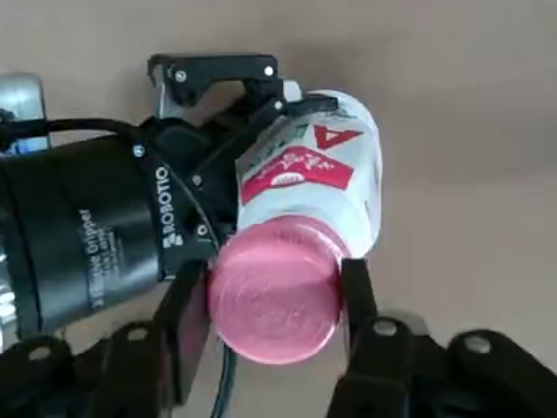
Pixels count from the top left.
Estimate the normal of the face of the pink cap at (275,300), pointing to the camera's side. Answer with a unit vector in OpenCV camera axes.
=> (-0.06, 0.20, -0.98)
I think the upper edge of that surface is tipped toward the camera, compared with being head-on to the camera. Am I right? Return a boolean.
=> True
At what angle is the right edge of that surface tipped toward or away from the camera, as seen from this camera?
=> Toward the camera by 4 degrees.
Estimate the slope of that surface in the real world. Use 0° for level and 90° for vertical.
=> 12 degrees.
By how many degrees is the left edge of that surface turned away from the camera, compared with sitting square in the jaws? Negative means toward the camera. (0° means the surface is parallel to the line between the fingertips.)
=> 0
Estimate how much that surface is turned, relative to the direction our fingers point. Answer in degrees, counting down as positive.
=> -7
